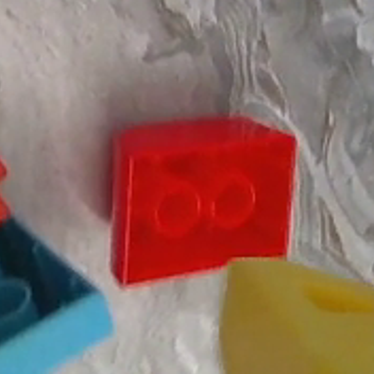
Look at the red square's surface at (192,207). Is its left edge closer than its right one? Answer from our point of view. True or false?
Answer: true
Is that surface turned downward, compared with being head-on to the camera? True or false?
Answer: true
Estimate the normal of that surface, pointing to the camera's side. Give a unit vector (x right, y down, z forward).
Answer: x=0.59, y=0.35, z=-0.72
